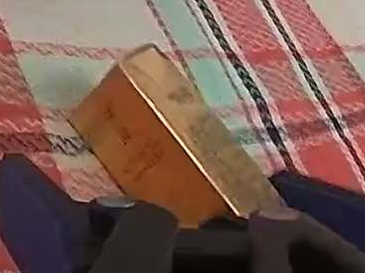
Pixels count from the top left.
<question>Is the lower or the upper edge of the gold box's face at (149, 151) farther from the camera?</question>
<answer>the lower edge</answer>
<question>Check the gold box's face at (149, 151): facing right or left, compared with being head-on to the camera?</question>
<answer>left</answer>
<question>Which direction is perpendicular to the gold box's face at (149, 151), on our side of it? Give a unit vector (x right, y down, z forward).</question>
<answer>[-0.51, 0.26, -0.82]</answer>
